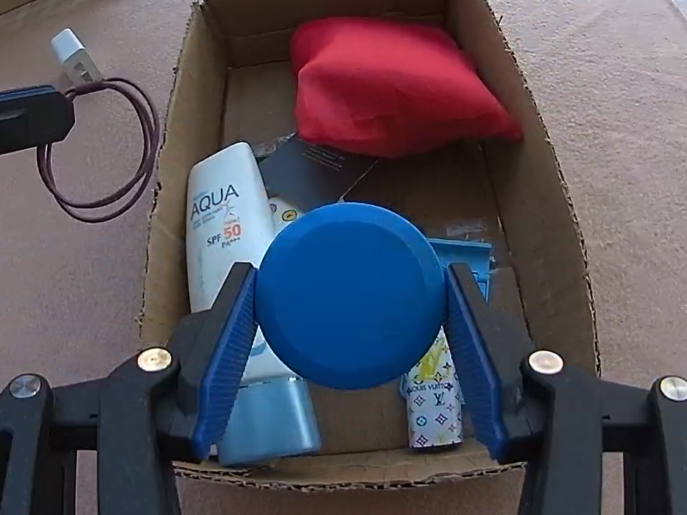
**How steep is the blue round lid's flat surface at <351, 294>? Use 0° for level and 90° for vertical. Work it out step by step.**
Normal (right, down, forward): (-0.05, -0.10, -0.99)
Up: (-0.11, -0.34, -0.93)
Result: 14 degrees

